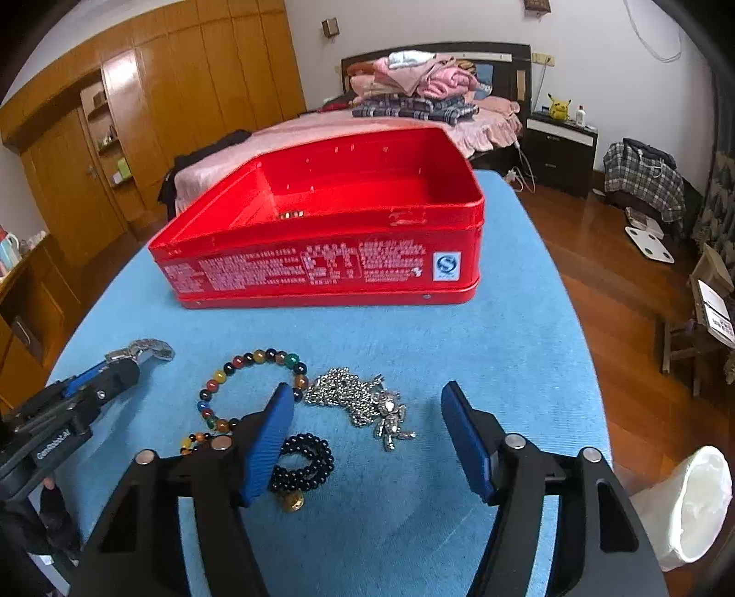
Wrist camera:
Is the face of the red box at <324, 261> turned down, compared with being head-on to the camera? Yes
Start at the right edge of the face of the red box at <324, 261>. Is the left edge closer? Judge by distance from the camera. No
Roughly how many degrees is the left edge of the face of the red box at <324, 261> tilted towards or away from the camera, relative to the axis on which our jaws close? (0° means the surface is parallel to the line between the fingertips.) Away from the camera by 7°
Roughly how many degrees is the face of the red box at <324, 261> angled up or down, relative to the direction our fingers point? Down by 32°
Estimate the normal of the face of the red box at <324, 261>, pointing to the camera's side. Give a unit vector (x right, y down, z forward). (-0.12, 0.69, -0.72)
